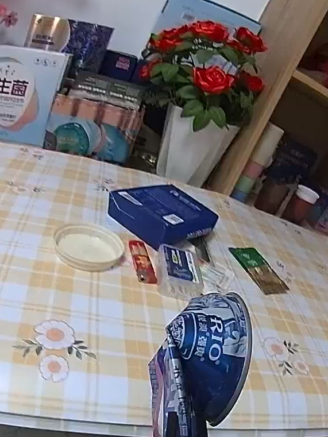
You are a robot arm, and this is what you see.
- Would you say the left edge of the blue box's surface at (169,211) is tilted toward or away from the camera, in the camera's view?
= Toward the camera.
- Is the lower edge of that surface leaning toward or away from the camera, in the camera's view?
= Toward the camera.
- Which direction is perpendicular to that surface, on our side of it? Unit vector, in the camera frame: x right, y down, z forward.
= x=0.34, y=-0.83, z=-0.44
